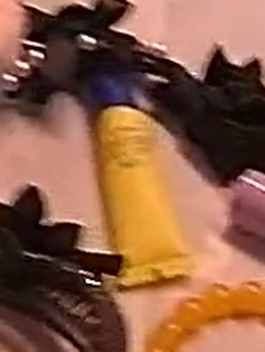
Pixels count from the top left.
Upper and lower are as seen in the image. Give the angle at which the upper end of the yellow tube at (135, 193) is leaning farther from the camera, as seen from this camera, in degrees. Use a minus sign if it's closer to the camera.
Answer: 32
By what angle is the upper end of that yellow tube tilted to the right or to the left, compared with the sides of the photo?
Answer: Left by 15 degrees
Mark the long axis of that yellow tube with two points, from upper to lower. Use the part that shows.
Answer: (112, 102) and (159, 285)
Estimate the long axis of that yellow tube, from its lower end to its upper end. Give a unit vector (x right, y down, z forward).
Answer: [-0.21, -0.81, 0.54]
